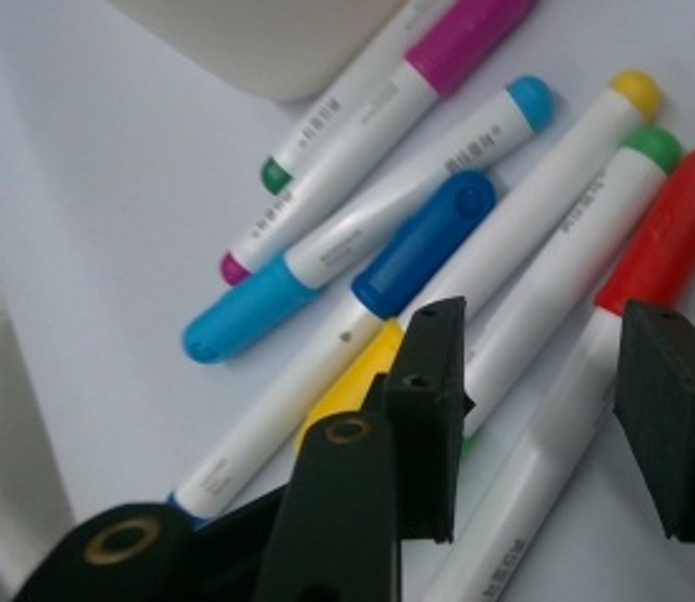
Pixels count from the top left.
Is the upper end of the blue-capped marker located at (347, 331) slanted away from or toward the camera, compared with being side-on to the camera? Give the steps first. Ends: upper (482, 174); lower (189, 515)
Axis, lower to upper (right, down, forward): (0.61, -0.73, -0.31)
Result: Toward.
